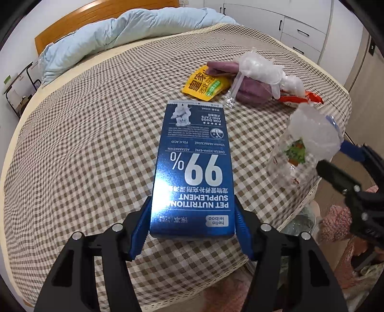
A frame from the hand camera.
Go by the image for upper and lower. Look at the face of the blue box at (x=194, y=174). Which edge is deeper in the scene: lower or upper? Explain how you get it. Normal (right, down, forward): [0.04, -0.50, -0.87]
Result: upper
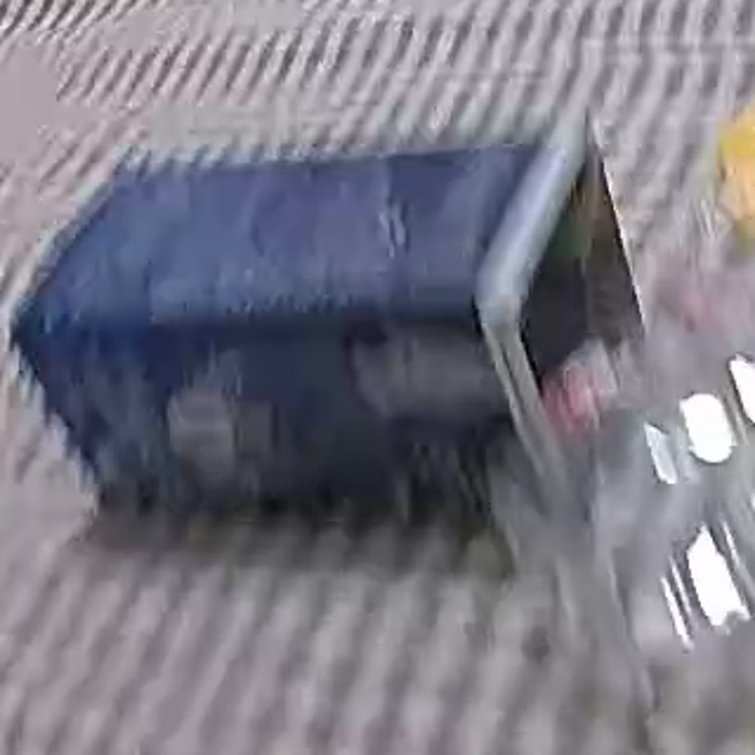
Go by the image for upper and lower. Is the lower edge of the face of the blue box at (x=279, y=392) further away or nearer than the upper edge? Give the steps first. Normal (right, down, forward): [-0.37, 0.60, -0.71]
Result: further away
